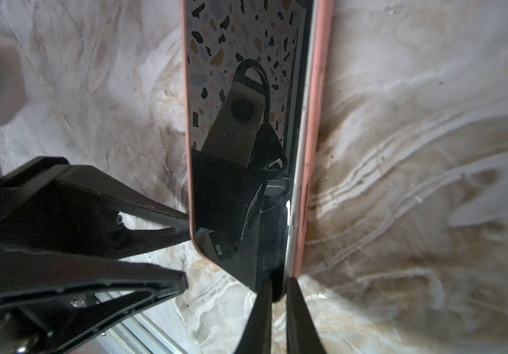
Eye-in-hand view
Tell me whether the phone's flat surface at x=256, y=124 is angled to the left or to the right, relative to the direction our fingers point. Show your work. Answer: Normal (right, down, forward): [-0.51, 0.18, -0.84]
Fingers: [0.11, -0.46, 0.88]
Result: left
